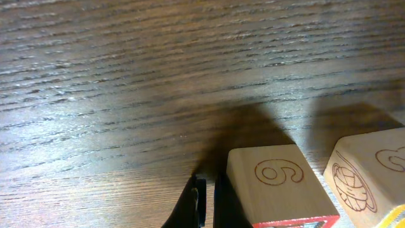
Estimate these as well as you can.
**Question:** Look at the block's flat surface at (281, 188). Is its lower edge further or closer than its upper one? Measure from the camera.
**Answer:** closer

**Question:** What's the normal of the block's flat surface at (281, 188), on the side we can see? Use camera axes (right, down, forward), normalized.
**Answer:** x=-0.04, y=-0.77, z=-0.63

